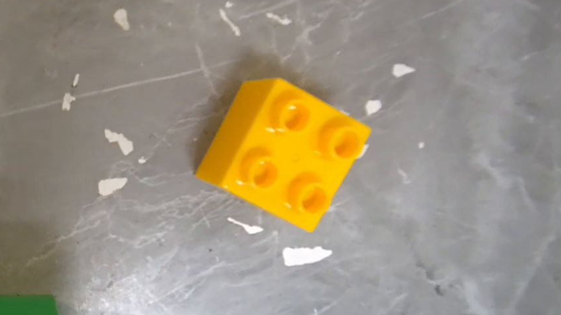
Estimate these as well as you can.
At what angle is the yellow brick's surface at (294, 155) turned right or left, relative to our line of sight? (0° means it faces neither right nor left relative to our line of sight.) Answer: 37° right.
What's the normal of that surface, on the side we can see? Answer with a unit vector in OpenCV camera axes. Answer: (0.57, 0.11, -0.81)
